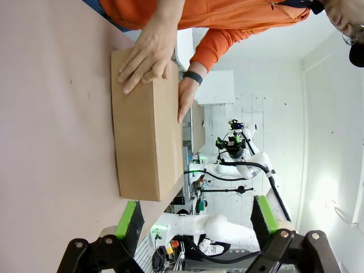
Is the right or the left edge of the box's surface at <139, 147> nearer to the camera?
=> right
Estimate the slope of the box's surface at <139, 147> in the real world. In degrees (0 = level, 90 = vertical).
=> 88 degrees
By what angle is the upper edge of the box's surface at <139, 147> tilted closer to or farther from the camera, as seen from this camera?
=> closer by 11 degrees
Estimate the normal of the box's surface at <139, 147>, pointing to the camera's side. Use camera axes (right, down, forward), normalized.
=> [-0.18, 0.13, -0.97]
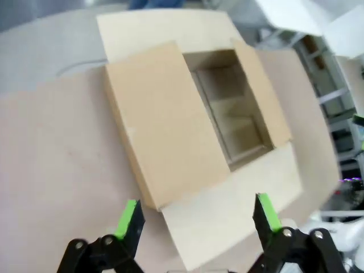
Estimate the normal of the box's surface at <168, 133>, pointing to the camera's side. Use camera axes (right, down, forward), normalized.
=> [0.02, -0.10, -0.99]
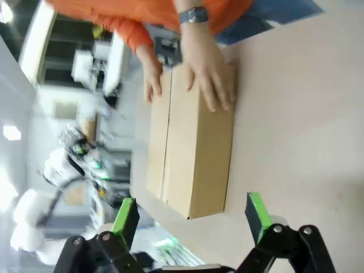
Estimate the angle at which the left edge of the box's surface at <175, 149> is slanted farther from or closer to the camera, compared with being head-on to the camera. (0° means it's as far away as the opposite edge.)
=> farther by 60 degrees
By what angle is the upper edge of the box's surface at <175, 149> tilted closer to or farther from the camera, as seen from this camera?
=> farther by 2 degrees
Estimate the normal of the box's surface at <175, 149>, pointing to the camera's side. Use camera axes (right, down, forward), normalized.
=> [-0.85, -0.05, -0.52]
